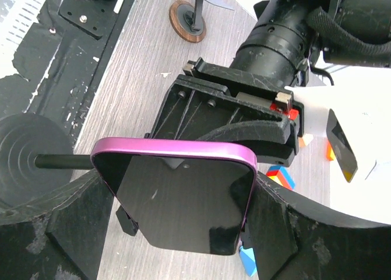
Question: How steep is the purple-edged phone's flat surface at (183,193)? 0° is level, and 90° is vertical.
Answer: 70 deg

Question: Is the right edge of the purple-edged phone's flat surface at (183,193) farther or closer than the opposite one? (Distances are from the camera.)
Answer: Closer

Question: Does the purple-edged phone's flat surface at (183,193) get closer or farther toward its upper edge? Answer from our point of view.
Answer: Closer

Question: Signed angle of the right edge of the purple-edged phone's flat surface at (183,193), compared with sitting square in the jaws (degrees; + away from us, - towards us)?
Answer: -6

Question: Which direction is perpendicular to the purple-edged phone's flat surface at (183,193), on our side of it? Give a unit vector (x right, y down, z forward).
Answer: (-0.08, 0.71, -0.70)

